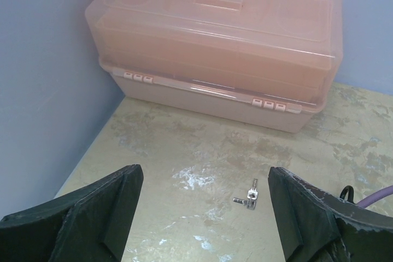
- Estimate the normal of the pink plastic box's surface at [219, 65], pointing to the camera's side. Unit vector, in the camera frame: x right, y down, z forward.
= [-0.31, 0.76, -0.57]
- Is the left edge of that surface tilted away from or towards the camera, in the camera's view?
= Away.
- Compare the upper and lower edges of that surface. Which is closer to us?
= Upper.
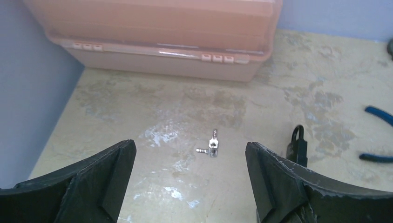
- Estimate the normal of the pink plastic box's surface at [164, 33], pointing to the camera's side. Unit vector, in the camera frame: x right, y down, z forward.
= [-0.14, 0.88, -0.45]
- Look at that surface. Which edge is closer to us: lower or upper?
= Upper.
